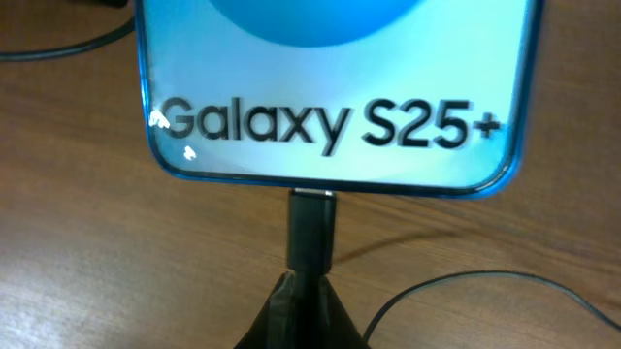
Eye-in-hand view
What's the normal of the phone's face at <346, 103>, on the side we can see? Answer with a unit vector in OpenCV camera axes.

x=-0.19, y=0.24, z=-0.95

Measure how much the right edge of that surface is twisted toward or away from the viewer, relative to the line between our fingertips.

toward the viewer by 11 degrees

